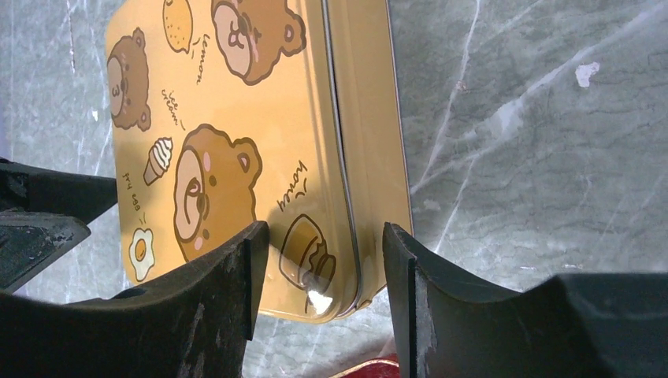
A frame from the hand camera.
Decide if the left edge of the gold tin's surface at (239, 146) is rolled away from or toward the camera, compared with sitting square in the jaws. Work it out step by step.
Normal (right, down, forward): x=-0.59, y=0.08, z=-0.81
Line between the fingertips: x=1.00, y=0.00, z=-0.02
Result: Away
